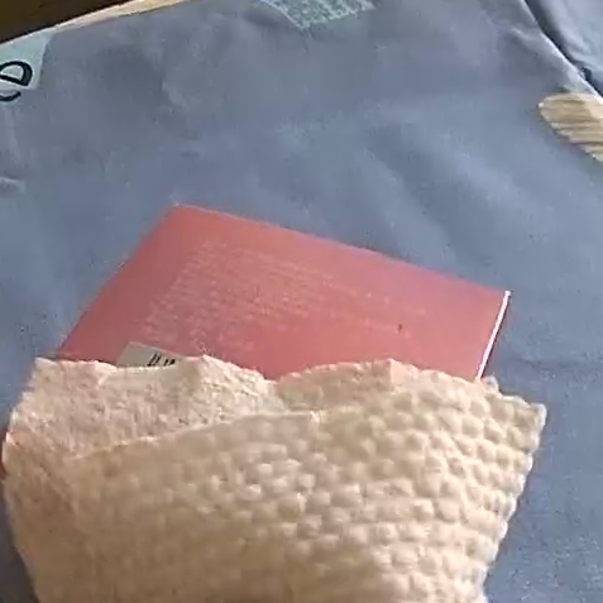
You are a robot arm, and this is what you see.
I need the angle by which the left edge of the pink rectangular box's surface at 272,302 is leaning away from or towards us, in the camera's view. 3 degrees away.
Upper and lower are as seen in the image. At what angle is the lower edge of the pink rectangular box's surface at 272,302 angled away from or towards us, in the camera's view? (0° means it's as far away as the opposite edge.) 51 degrees towards.
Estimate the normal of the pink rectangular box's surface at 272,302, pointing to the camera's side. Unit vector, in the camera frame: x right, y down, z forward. [0.00, -0.78, -0.63]
